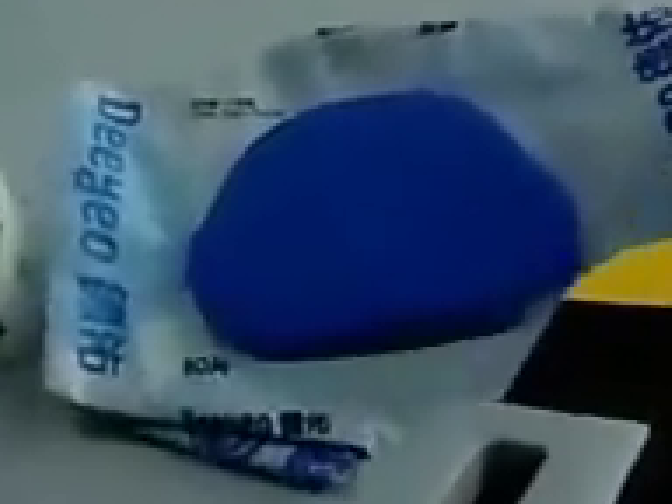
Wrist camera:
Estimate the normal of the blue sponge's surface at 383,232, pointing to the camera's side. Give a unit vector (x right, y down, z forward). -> [-0.37, -0.43, -0.83]
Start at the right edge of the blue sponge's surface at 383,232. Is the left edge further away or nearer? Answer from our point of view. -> Further away.
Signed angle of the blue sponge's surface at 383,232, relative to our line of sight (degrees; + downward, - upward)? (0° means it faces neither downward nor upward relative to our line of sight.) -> -28
